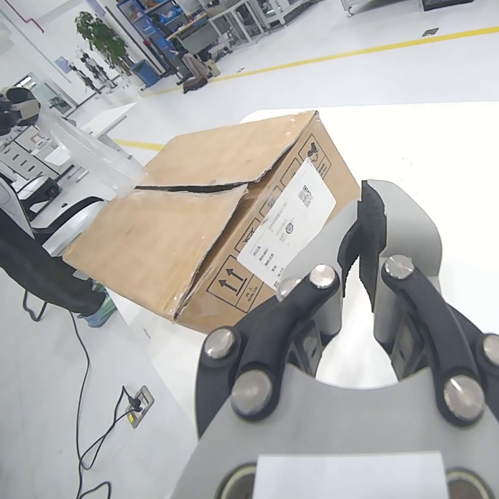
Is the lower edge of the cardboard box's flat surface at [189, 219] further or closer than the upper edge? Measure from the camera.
Closer
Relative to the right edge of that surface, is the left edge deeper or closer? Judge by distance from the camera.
Deeper
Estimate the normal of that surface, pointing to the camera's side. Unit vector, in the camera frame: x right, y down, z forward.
x=-0.61, y=-0.51, z=-0.61
